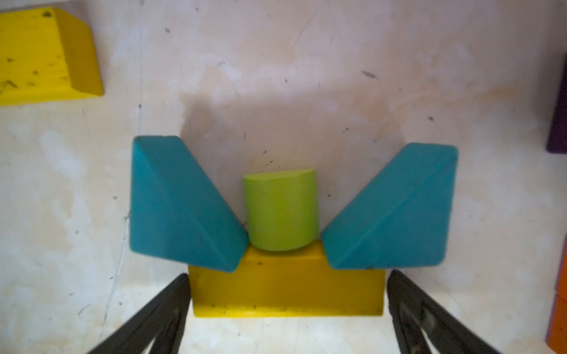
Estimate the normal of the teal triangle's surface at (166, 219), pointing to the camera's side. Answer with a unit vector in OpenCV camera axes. (-0.01, 0.16, -0.99)
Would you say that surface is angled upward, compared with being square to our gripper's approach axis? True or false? True
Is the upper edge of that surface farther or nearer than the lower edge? Nearer
